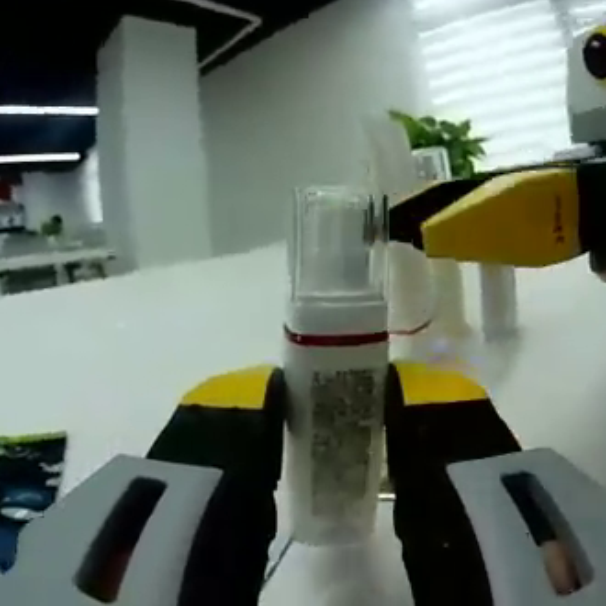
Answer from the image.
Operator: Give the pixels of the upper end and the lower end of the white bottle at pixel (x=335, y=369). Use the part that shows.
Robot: (x=340, y=186) and (x=329, y=546)
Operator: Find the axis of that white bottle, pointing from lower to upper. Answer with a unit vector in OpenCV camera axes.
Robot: (0.02, -0.99, -0.14)
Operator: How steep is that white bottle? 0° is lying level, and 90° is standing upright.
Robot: 79°
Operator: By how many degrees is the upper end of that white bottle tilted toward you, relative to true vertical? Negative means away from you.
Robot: -6
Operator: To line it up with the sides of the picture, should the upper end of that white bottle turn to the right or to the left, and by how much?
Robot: turn it 2° to the left
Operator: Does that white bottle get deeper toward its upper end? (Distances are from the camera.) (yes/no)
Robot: no
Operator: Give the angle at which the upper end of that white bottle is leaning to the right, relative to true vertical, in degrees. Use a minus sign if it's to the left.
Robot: 9
